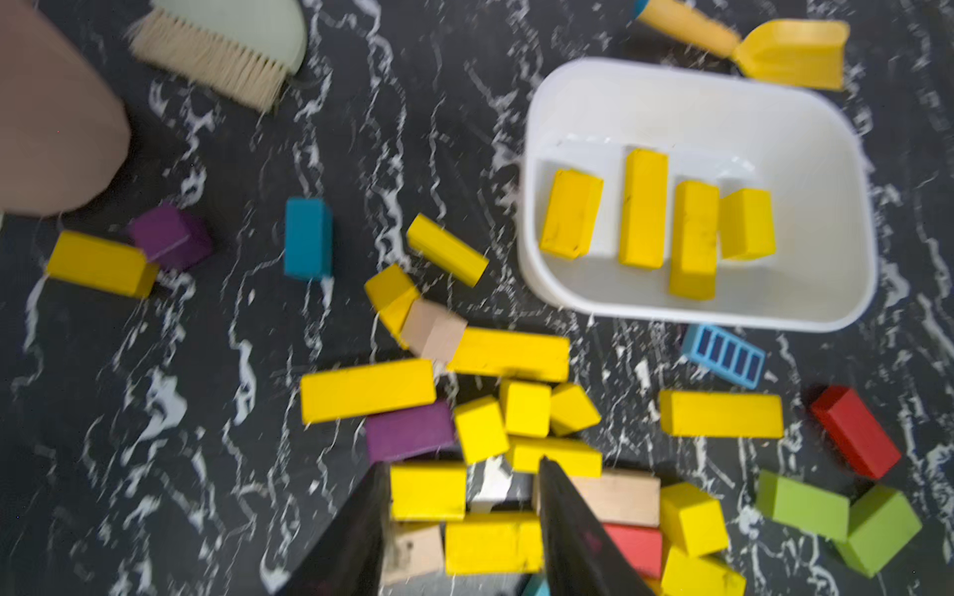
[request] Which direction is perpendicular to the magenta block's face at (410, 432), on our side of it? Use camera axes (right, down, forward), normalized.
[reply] (0.09, -0.13, -0.99)
